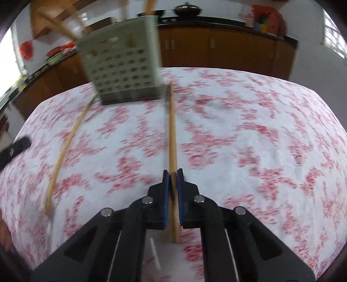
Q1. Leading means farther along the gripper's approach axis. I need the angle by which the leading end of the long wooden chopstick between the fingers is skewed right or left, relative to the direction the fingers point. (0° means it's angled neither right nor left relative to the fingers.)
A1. 1° left.

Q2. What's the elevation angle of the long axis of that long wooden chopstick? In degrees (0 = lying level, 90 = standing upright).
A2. 0°.

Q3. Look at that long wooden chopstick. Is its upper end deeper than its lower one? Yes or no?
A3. Yes.

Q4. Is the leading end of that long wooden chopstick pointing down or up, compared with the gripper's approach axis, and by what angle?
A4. 36° up.

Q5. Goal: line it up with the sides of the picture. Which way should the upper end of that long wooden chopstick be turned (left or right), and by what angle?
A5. Turn it 1° right.

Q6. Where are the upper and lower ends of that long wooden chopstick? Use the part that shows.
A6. (171, 83) and (175, 242)

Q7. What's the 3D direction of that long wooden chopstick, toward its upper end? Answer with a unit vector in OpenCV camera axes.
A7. [-0.02, -0.77, 0.63]

